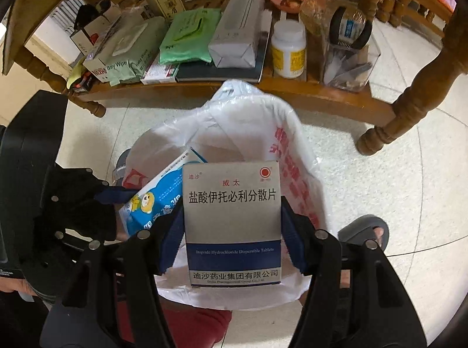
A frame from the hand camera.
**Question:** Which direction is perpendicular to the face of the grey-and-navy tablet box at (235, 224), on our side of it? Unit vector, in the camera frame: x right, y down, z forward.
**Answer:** x=-0.01, y=-0.12, z=-0.99

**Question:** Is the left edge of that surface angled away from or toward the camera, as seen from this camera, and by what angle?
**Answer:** 0°

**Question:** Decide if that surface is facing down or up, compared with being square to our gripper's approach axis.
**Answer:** up

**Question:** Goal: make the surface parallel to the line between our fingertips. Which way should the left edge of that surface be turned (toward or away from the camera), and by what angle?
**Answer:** turn it 1° toward the camera

